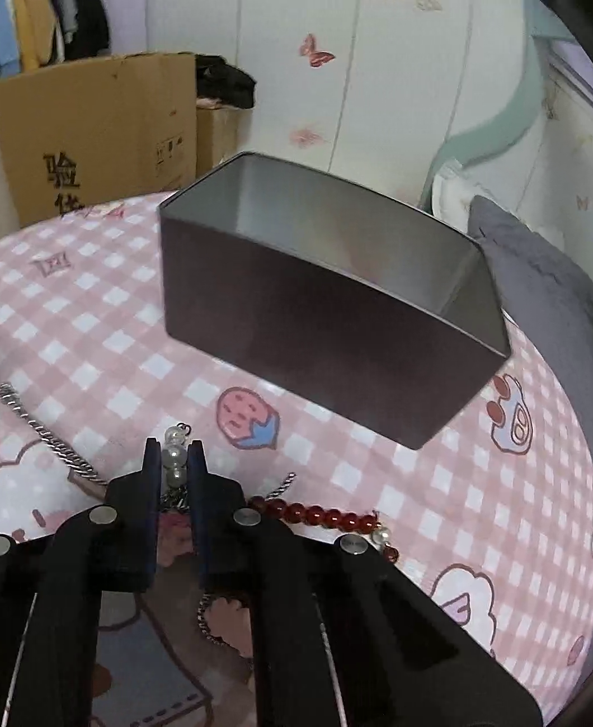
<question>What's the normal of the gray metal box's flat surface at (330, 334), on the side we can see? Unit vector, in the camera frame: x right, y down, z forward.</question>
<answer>[-0.31, 0.69, -0.65]</answer>
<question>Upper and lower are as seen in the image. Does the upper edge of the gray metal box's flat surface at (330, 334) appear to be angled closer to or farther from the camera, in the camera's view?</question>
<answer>closer</answer>
